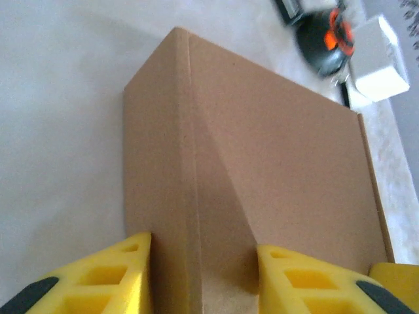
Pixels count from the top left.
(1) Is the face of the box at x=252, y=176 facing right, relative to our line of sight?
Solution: Yes
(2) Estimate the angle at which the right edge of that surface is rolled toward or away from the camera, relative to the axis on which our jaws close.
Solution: Away from the camera by 36°
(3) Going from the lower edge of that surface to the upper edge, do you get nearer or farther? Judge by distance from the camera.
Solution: Farther
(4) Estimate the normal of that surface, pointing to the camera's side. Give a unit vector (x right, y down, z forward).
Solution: x=0.60, y=-0.24, z=-0.76
